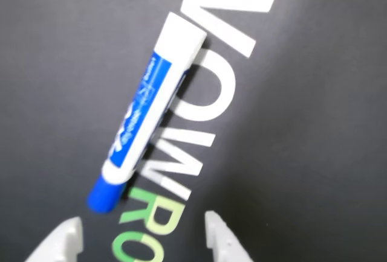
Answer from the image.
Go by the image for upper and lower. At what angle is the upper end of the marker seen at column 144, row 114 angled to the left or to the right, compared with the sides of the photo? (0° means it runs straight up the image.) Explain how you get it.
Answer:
Ends: upper column 188, row 21; lower column 96, row 211
Result: Right by 26°
